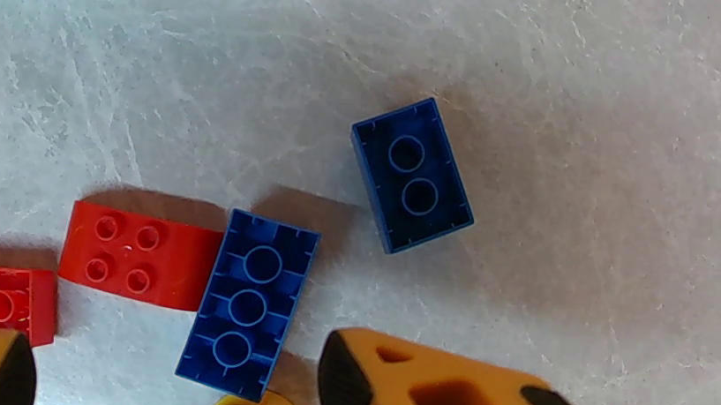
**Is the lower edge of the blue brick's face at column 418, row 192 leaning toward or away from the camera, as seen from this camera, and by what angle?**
6° toward the camera

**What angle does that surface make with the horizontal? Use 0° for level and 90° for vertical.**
4°

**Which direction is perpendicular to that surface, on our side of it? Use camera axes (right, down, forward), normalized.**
x=-0.01, y=-0.09, z=-1.00

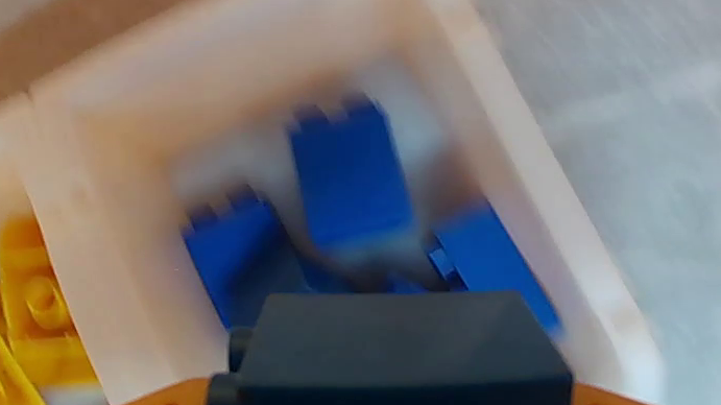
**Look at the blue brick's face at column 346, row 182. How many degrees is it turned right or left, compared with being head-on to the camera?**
4° left

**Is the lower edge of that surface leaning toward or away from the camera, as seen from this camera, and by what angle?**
8° toward the camera

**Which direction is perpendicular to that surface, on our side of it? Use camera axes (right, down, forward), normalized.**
x=-0.05, y=-0.11, z=-0.99

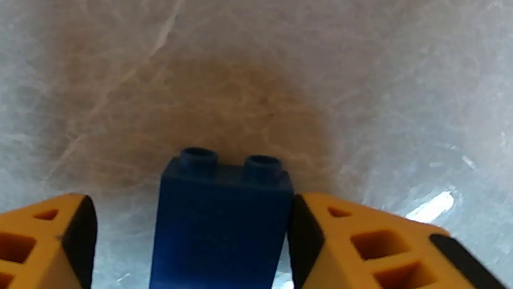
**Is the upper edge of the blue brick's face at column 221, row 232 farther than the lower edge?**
nope

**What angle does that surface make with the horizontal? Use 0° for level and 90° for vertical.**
3°

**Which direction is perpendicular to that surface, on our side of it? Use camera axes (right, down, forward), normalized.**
x=0.10, y=0.27, z=-0.96

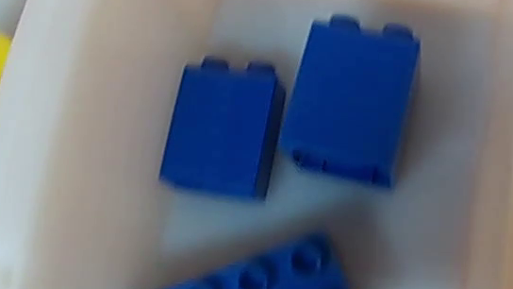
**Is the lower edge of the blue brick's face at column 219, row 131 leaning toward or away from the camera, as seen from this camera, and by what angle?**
17° toward the camera

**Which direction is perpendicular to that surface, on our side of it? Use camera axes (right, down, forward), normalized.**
x=-0.23, y=-0.26, z=-0.94

